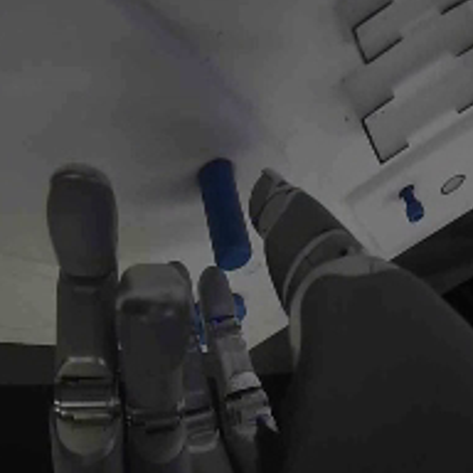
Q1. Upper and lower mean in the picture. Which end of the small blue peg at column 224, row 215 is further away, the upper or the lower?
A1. Upper.

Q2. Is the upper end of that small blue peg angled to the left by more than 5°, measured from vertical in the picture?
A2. Yes.

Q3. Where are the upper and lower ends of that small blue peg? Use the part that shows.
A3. column 211, row 160 and column 237, row 269

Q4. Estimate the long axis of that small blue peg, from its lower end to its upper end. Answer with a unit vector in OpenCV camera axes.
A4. x=-0.27, y=-0.87, z=0.40

